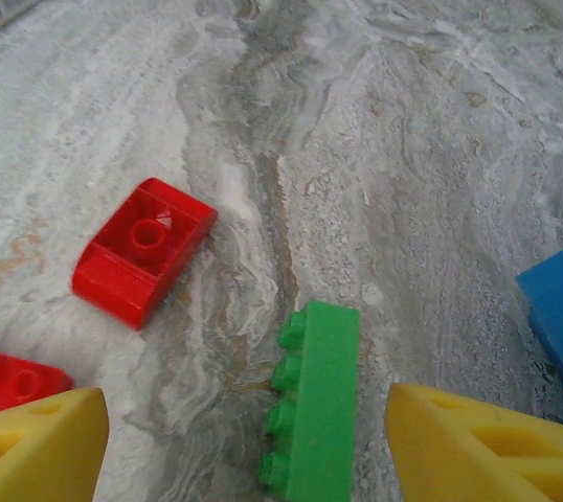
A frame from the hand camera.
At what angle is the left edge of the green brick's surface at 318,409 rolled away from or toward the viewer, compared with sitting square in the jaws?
toward the viewer by 6°

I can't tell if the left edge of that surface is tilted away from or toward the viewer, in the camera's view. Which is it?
toward the viewer

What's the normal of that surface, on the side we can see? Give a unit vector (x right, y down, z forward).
x=0.18, y=-0.46, z=-0.87

